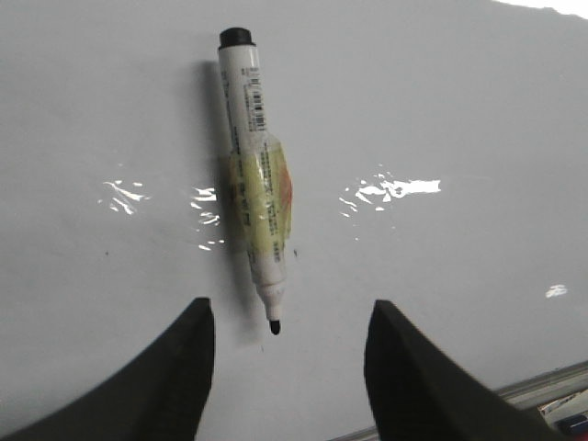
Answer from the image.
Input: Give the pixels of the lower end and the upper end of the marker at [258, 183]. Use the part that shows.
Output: [278, 333] and [237, 27]
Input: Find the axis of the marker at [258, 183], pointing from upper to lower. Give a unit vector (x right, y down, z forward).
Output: (0.12, 0.98, 0.16)
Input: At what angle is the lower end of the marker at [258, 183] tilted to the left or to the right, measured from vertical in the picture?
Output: 8° right
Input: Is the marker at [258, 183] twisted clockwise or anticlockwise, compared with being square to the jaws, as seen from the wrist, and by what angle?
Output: 10° anticlockwise
